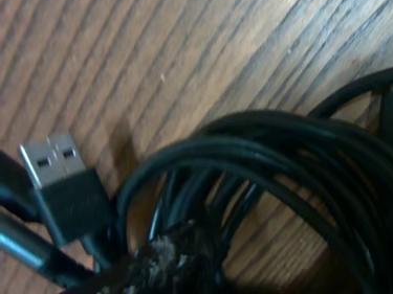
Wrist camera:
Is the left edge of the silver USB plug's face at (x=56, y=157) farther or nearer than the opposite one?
nearer
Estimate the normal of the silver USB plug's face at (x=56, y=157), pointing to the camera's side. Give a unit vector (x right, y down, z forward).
(0.57, -0.16, -0.80)
